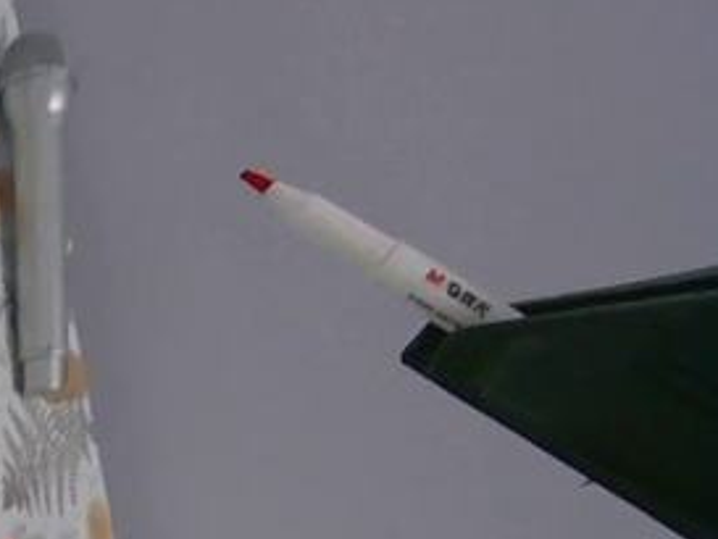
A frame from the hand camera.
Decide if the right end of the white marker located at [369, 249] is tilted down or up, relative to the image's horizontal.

down

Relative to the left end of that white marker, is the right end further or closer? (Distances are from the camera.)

further

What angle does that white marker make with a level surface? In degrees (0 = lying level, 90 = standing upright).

37°

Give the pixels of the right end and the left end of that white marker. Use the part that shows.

[505, 331] and [243, 172]

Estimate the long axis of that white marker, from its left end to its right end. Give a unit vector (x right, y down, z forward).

[0.79, 0.58, 0.21]

